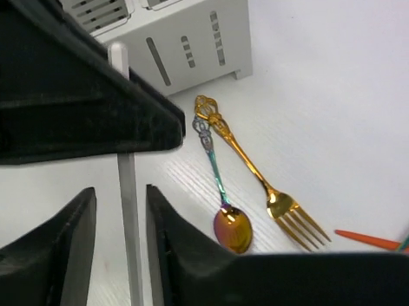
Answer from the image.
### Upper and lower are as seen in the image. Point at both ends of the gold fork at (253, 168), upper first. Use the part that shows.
(197, 96) and (315, 249)

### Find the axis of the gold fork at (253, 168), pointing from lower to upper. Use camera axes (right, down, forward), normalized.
[-0.52, -0.75, 0.41]

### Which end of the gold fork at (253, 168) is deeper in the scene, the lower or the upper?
Upper

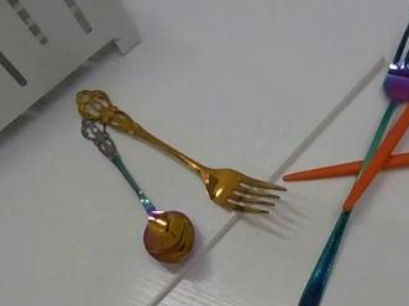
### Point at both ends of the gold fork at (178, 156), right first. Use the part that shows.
(271, 213) and (77, 95)

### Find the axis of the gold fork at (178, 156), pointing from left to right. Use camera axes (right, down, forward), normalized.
[0.73, 0.42, -0.53]

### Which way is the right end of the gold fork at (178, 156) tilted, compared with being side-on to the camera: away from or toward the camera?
Toward

